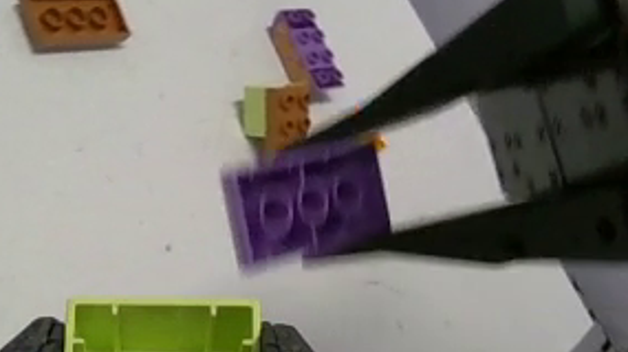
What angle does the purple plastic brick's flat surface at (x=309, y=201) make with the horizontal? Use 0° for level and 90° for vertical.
18 degrees
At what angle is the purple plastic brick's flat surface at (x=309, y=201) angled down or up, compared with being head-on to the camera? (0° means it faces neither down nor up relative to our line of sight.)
6 degrees up
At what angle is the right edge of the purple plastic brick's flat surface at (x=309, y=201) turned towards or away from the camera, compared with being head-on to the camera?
40 degrees away from the camera
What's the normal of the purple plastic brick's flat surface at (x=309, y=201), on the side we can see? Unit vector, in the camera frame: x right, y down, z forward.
x=0.64, y=-0.10, z=-0.76
